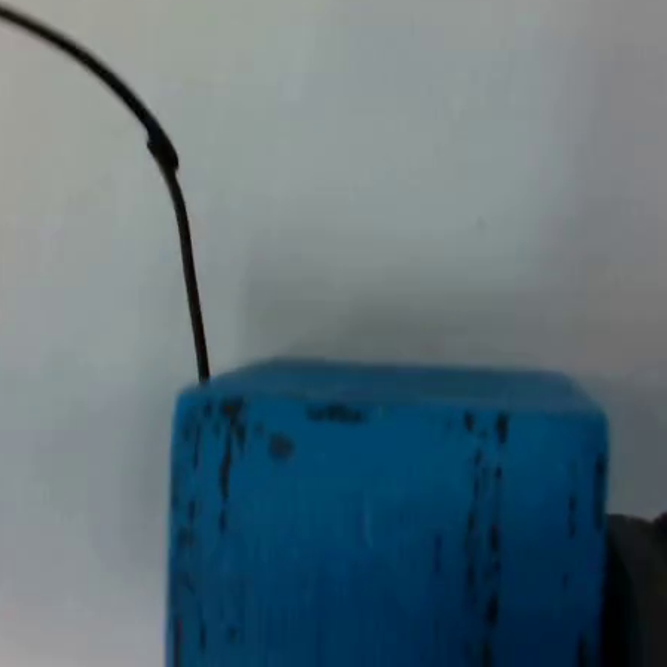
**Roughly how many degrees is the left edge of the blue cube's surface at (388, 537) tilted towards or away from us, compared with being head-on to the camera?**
5° away from us

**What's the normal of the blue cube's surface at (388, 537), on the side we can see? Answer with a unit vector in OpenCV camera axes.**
(-0.15, -0.04, -0.99)

